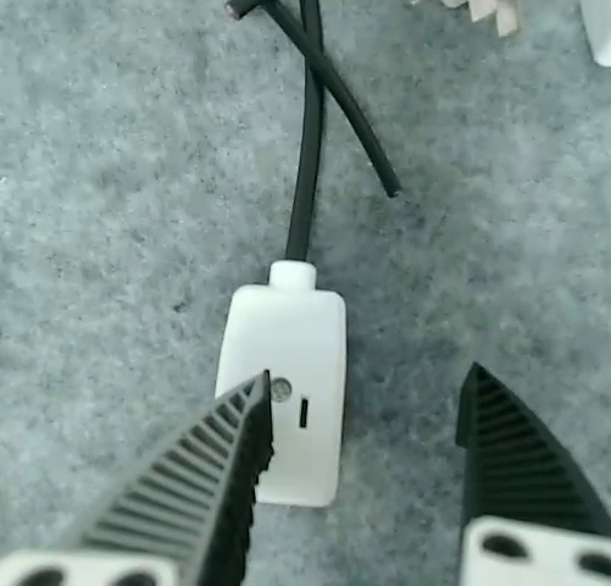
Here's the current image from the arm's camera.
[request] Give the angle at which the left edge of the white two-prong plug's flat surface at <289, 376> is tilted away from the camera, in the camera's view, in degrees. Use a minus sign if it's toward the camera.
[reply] 5
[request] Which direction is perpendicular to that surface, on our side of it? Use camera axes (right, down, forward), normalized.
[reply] (-0.05, -0.01, -1.00)
